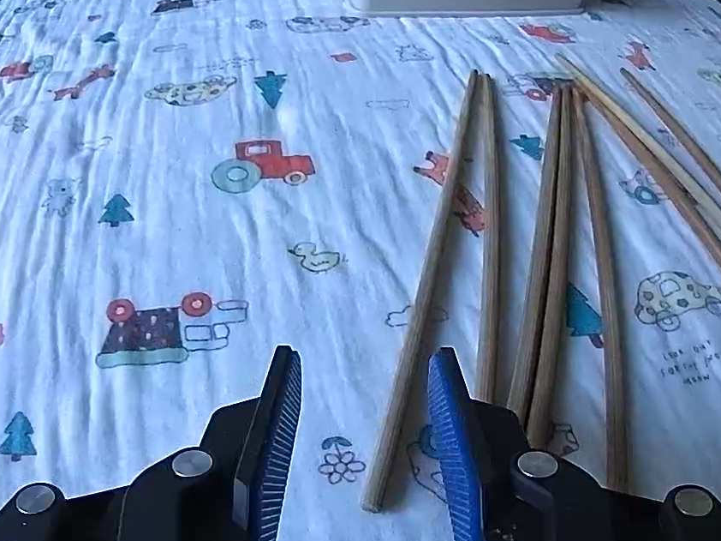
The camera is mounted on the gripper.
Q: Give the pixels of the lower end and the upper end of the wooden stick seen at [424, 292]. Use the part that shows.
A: [367, 510] and [473, 71]
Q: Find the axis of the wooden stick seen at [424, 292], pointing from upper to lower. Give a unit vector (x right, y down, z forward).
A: x=-0.26, y=0.77, z=-0.59
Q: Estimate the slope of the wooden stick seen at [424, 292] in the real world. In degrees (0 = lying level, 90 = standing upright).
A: 0°.
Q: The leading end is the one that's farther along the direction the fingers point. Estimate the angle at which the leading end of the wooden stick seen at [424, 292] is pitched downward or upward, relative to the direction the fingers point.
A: Up by 33°.
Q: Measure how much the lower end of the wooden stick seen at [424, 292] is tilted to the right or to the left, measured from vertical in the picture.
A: Left by 14°.
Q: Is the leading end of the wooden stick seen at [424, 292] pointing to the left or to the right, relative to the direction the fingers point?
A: Right.
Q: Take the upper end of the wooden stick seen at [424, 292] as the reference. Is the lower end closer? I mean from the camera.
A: Yes.
